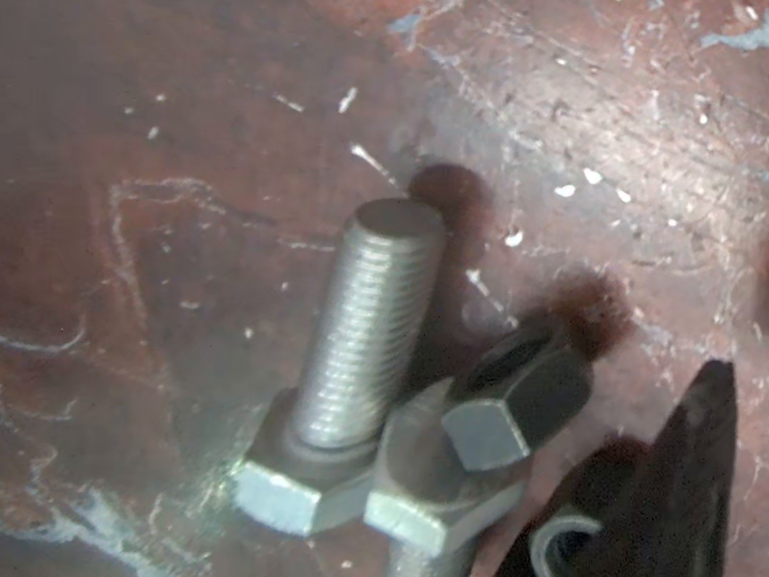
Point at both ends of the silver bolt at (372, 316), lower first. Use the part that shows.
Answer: (329, 449) and (408, 200)
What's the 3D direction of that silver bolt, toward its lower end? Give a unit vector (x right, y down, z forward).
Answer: x=-0.16, y=0.80, z=0.58
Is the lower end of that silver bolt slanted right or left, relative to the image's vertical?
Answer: Left
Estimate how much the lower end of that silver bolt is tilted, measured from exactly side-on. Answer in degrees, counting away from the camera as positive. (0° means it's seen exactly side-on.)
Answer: 38
